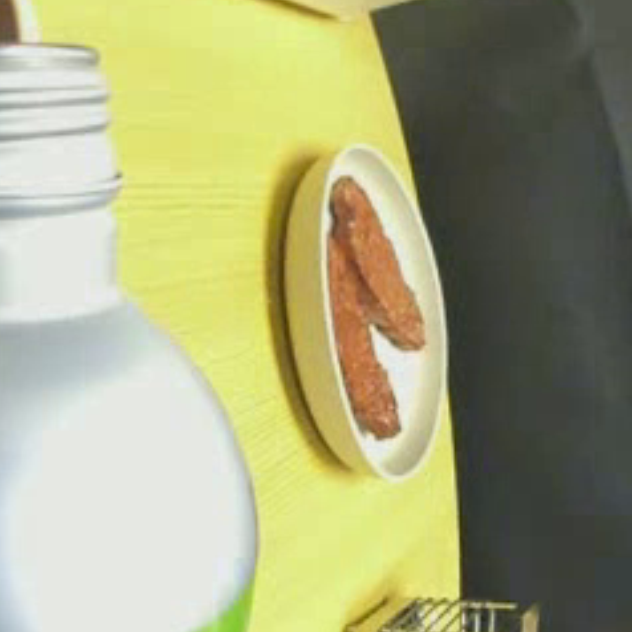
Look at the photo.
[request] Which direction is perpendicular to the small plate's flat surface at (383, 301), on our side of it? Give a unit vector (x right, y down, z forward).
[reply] x=0.90, y=-0.12, z=-0.42
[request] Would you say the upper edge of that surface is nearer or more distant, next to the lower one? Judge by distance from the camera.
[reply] more distant
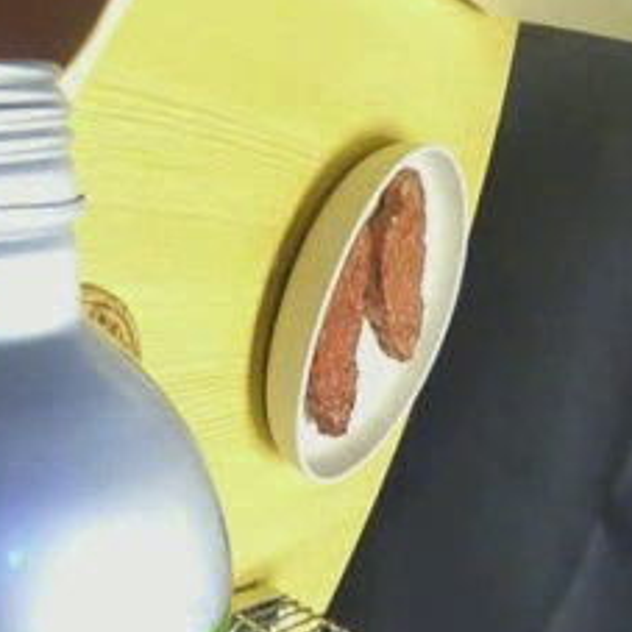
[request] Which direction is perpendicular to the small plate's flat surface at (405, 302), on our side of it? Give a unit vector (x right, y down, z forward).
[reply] x=0.87, y=0.29, z=-0.41
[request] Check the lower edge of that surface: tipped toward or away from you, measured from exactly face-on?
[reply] away from me
